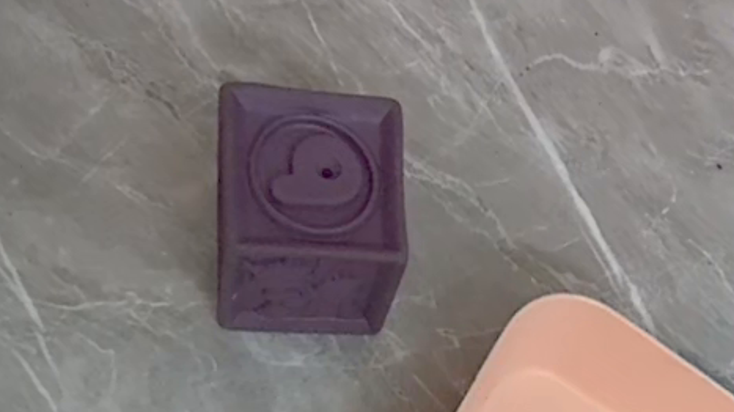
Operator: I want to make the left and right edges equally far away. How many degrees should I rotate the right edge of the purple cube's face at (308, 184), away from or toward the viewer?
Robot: turn it toward the viewer by 5°
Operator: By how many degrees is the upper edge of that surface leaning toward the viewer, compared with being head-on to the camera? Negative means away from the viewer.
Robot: -26
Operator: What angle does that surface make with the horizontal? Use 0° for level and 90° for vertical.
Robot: 6°
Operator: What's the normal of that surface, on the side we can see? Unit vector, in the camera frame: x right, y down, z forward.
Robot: x=0.12, y=-0.42, z=-0.90
